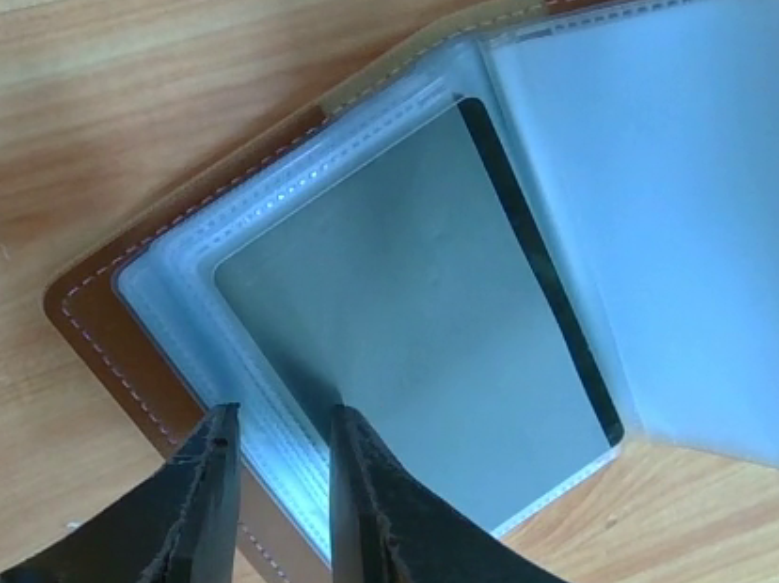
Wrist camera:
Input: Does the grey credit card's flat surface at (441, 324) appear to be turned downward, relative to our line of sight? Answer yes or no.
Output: Yes
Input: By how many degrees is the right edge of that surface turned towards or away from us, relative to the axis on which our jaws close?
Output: 13 deg away
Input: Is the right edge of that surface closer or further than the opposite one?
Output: Further
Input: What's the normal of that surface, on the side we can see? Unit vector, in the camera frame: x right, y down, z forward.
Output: (0.34, 0.31, -0.89)
